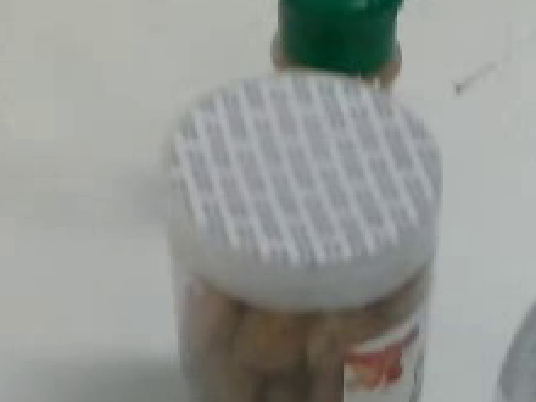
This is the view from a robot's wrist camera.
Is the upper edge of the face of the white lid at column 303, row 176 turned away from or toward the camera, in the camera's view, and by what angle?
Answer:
48 degrees away from the camera
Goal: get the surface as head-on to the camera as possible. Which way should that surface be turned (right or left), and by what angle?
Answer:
0 degrees
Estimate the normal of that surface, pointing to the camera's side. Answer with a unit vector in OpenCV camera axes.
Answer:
x=-0.02, y=-0.73, z=-0.68
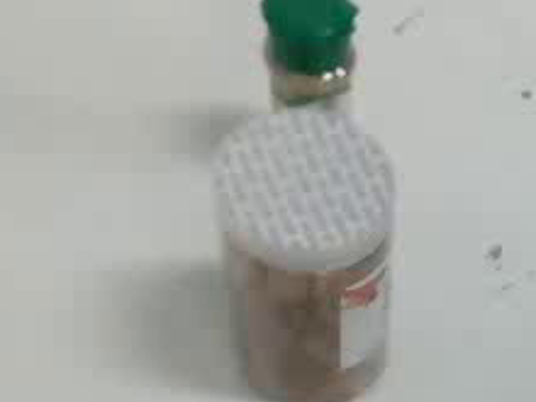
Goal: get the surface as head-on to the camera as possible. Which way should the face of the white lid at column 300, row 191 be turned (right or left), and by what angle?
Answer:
turn it 2 degrees right
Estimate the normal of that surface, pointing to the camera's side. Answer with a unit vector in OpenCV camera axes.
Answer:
x=-0.05, y=-0.58, z=-0.81
